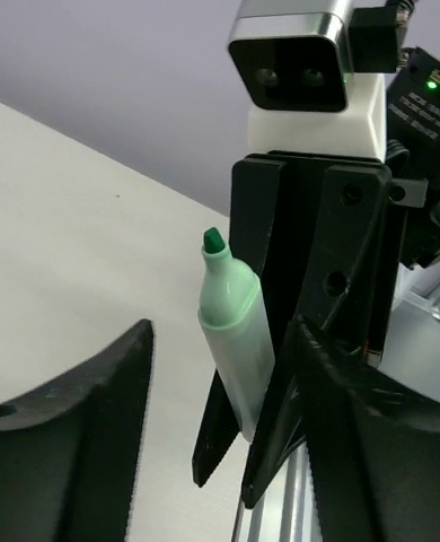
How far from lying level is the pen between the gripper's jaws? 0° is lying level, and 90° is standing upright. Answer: 57 degrees.
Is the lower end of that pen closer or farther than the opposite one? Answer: Farther.
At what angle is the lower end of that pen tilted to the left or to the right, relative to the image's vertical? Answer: 11 degrees to the right.
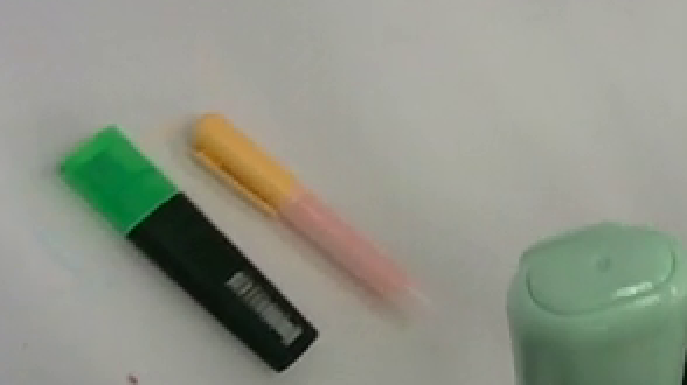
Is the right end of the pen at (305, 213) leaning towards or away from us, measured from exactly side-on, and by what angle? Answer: 7 degrees away from us.
